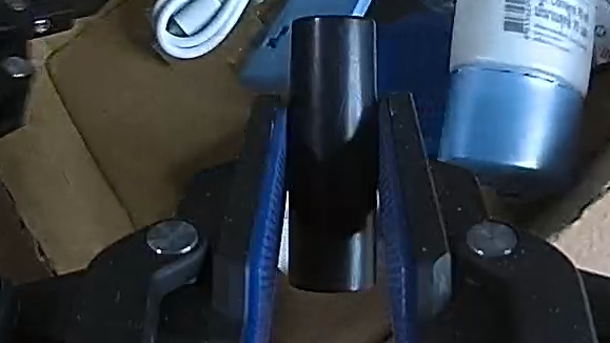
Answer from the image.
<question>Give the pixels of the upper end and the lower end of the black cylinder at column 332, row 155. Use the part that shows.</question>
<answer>column 332, row 17 and column 332, row 292</answer>
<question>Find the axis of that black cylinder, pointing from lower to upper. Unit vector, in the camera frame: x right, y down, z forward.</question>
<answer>[0.00, -1.00, -0.10]</answer>
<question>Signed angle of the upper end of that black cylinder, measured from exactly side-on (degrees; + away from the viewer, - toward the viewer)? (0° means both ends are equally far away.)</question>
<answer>-4</answer>
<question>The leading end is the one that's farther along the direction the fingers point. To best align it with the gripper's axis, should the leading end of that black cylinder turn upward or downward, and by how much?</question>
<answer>turn it down by 61°</answer>
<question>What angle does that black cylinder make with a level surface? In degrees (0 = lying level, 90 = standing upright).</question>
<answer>19°</answer>
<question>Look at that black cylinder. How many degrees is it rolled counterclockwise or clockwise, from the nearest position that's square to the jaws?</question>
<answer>0°</answer>
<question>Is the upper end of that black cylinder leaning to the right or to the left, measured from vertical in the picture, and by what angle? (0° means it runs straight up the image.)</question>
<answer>0°</answer>
